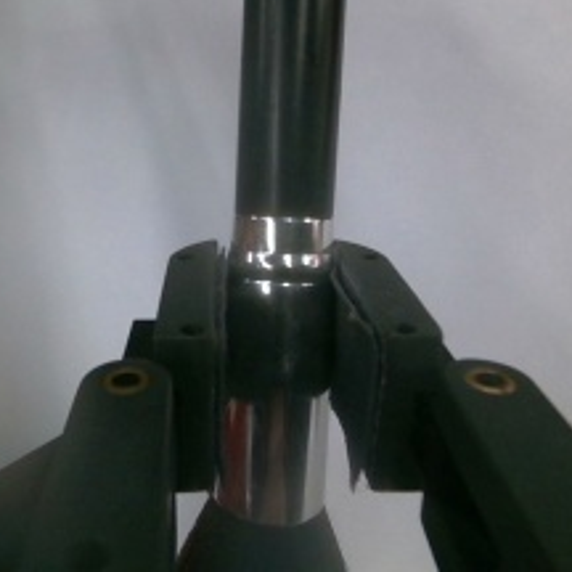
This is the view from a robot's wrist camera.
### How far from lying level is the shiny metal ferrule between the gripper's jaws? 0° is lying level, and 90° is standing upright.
43°

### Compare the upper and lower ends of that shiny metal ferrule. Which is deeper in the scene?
Lower

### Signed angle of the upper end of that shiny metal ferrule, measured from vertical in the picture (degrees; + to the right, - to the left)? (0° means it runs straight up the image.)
0

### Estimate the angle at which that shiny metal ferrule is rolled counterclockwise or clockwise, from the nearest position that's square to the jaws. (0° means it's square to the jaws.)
CCW by 2°

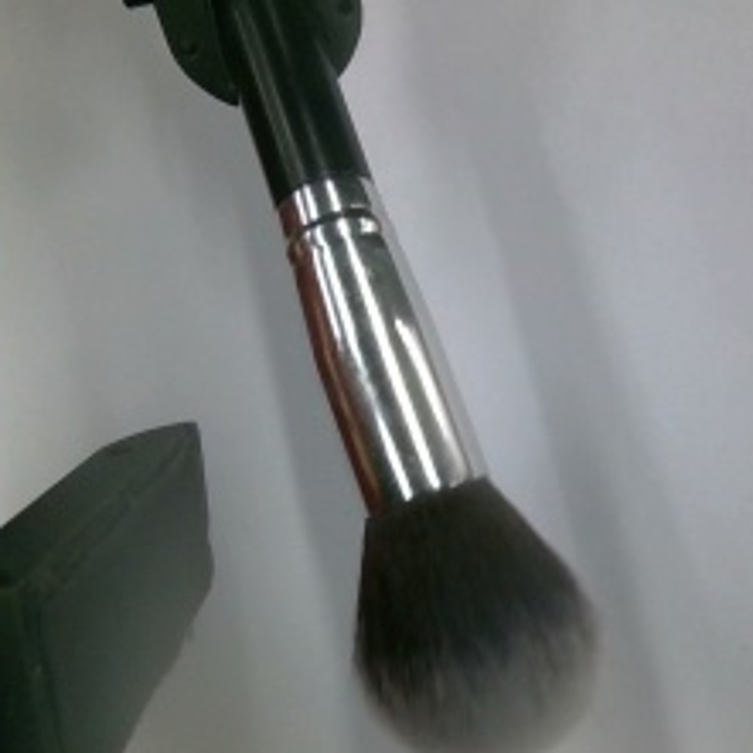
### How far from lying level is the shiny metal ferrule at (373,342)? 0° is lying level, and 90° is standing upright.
4°

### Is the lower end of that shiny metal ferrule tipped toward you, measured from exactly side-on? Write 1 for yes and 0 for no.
1

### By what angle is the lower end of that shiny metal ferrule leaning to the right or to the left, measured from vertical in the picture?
Right by 18°

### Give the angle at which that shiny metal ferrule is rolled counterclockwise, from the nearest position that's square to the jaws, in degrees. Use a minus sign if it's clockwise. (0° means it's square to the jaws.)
21

